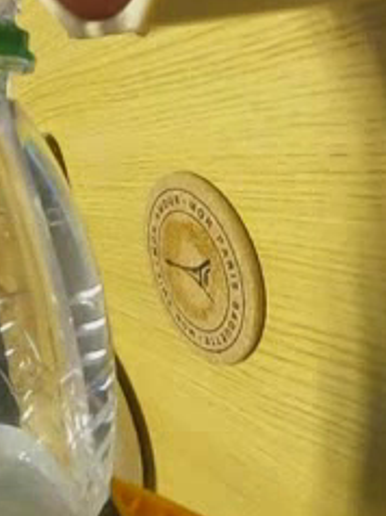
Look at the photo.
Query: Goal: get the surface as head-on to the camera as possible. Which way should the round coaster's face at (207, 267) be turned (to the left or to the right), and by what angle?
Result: turn it 63° right
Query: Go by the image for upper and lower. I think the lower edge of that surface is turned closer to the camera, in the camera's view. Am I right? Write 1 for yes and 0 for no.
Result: 0
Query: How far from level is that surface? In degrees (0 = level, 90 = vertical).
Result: 2°
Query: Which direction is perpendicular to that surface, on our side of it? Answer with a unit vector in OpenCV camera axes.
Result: x=-0.88, y=0.22, z=-0.43
